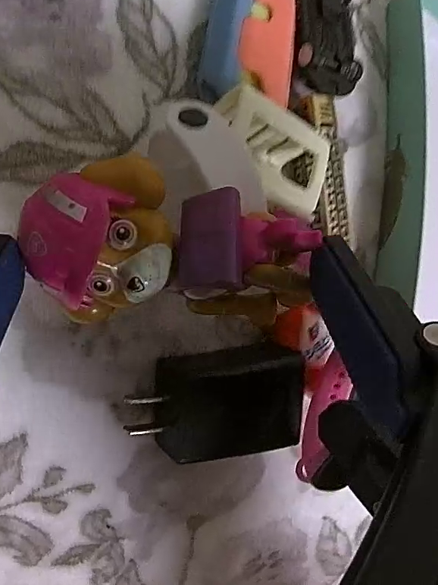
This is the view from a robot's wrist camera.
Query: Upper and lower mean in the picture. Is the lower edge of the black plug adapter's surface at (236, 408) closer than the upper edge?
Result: nope
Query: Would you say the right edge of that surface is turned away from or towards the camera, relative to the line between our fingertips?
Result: away
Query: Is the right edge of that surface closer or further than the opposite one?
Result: further
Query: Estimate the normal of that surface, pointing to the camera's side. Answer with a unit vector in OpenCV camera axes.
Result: x=0.36, y=0.12, z=-0.92
